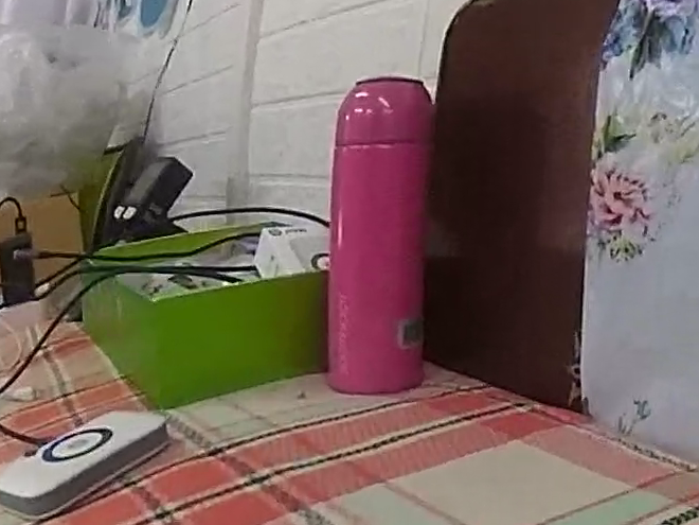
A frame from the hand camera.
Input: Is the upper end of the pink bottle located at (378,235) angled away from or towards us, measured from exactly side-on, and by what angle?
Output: 4 deg towards
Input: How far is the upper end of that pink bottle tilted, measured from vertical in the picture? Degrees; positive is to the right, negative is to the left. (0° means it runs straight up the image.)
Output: 3
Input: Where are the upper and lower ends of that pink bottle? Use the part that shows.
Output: (391,78) and (376,393)
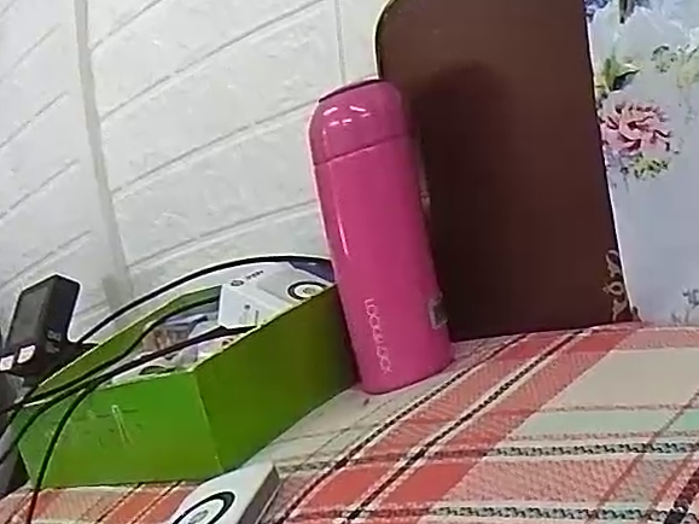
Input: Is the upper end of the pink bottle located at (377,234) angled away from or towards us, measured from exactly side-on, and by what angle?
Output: 3 deg towards
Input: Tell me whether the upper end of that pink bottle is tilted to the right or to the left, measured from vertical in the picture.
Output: left
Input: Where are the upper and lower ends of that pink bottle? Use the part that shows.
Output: (353,83) and (412,384)
